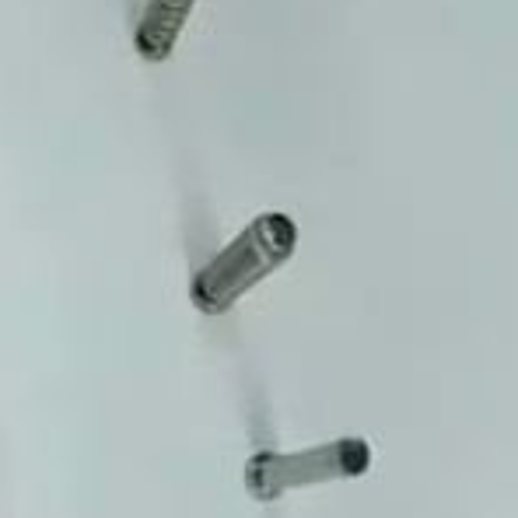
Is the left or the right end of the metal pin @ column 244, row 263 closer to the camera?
the right end

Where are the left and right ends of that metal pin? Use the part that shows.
column 197, row 303 and column 290, row 222

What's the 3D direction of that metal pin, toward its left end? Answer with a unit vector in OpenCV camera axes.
x=-0.45, y=0.36, z=0.82

